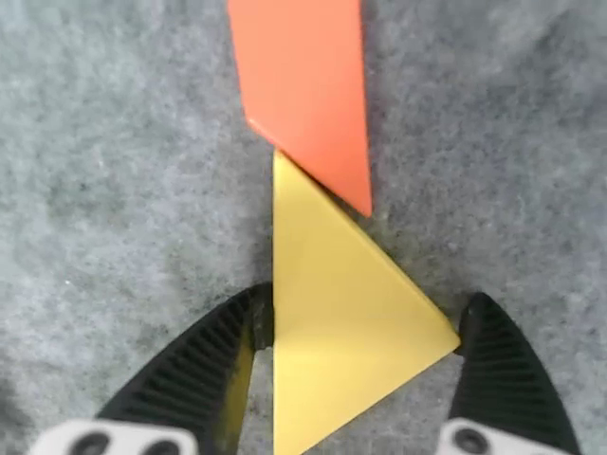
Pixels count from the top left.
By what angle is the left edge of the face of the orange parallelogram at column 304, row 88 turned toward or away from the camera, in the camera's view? 0°
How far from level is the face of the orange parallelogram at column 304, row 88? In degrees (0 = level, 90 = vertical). 3°
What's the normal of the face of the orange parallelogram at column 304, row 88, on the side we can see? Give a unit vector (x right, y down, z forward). (0.00, 0.41, -0.91)
